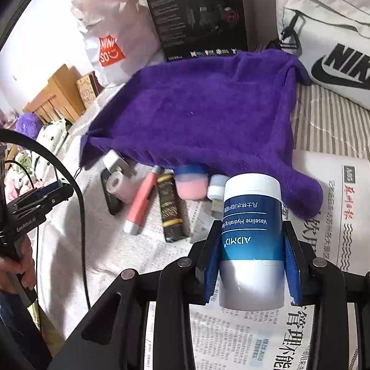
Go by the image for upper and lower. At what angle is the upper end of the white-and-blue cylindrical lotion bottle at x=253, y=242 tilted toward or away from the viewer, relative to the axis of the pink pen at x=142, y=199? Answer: 0°
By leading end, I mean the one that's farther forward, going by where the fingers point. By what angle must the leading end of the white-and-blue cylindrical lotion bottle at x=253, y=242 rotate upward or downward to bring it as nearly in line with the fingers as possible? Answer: turn it downward by 48°
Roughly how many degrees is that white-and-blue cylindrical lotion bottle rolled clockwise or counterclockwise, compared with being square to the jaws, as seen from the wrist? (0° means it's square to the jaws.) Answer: counterclockwise by 3°
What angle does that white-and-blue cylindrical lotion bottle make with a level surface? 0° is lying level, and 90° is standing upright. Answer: 3°
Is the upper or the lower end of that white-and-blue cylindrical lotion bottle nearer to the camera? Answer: the lower end
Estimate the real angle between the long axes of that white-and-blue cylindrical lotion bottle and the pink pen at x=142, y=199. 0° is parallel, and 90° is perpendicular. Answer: 14°
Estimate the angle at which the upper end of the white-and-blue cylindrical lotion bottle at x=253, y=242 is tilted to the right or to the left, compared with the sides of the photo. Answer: to the left by 2°
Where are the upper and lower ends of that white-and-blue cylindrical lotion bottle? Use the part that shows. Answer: x=250, y=173 and x=255, y=310
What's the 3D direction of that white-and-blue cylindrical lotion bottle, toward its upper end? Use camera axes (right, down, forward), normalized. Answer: [0.12, -0.90, 0.41]
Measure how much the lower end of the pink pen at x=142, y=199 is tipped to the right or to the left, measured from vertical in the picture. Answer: to the left by 22°
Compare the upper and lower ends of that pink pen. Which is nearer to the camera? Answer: the lower end
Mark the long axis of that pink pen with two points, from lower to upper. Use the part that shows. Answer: x=129, y=234 and x=157, y=165
